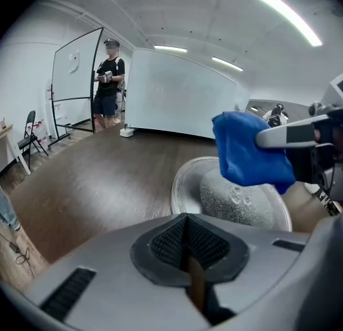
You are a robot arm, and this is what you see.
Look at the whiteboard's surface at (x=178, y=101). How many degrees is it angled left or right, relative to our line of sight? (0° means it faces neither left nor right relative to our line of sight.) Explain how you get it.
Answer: Normal (right, down, forward): x=0.19, y=0.62, z=-0.76
Result: Right by 14°.
